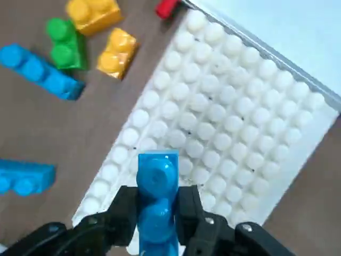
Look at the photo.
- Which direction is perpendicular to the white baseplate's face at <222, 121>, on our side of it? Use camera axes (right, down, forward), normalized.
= x=0.06, y=0.16, z=-0.99
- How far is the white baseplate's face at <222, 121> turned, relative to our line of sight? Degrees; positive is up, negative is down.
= -8
